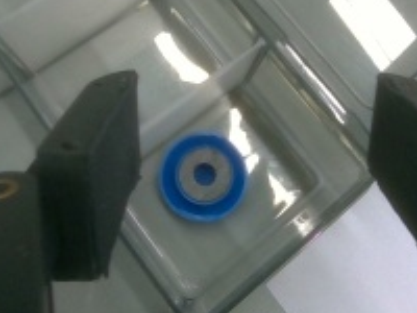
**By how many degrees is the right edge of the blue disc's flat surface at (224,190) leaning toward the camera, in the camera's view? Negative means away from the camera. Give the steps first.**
Normal (right, down, forward): x=0.03, y=-0.14, z=-0.99
Result: -4

